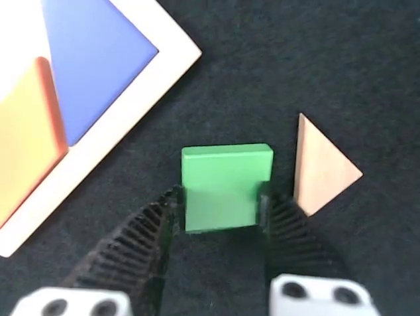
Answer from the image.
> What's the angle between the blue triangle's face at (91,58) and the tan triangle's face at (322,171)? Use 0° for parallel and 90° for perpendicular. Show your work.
Normal (right, down, forward): (0.01, 0.39, -0.92)
Other normal: (0.07, 0.41, -0.91)
Result: 4 deg
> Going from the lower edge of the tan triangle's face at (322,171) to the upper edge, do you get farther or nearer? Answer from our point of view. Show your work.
Normal (right, down, forward): (0.07, 0.41, -0.91)
Result: nearer
